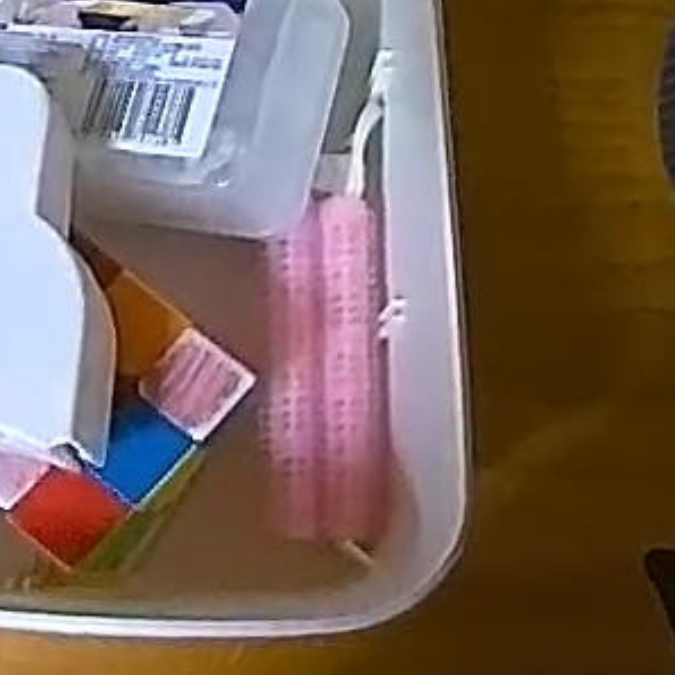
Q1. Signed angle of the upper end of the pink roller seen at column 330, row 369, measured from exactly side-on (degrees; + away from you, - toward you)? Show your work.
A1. Ends: upper column 328, row 187; lower column 329, row 550
Axis, lower to upper (right, down, forward): [-0.02, -1.00, 0.07]
Result: 3

